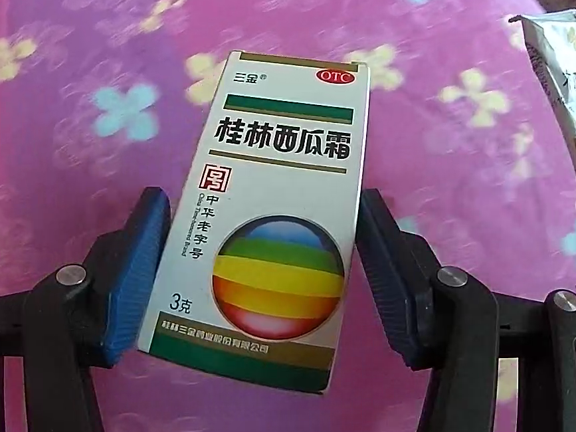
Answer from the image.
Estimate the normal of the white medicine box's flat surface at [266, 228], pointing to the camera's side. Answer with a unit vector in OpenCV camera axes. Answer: x=-0.01, y=-0.34, z=-0.94
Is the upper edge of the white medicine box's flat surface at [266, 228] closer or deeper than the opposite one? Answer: deeper
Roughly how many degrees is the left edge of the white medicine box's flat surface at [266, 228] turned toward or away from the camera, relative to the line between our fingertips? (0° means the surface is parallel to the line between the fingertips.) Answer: 5 degrees away
